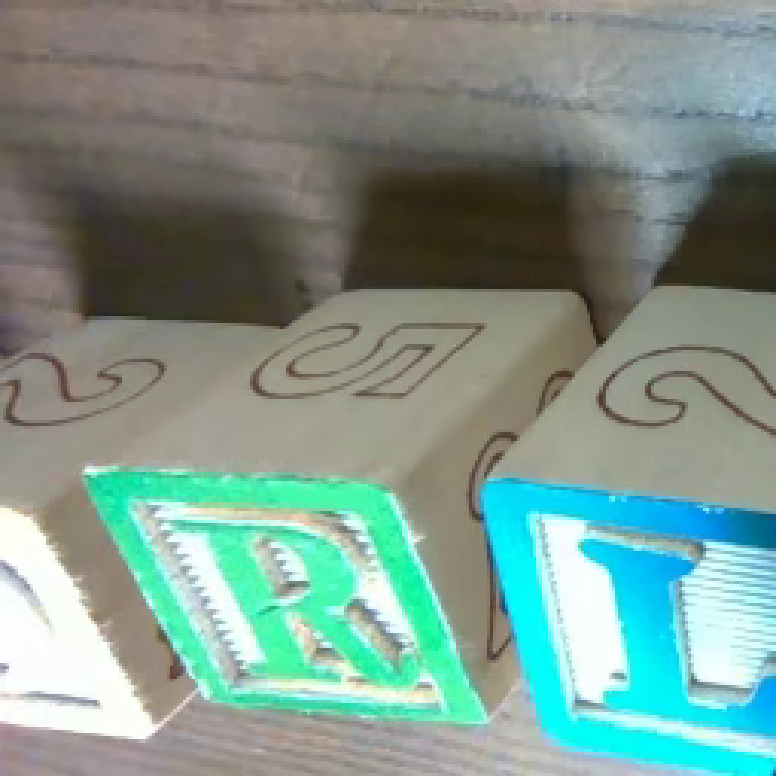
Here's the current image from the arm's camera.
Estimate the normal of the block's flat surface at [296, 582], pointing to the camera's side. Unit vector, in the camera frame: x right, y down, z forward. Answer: [-0.57, 0.52, -0.64]
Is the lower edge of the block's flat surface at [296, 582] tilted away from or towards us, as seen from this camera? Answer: Away.
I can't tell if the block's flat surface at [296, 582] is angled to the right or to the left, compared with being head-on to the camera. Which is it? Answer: Left.
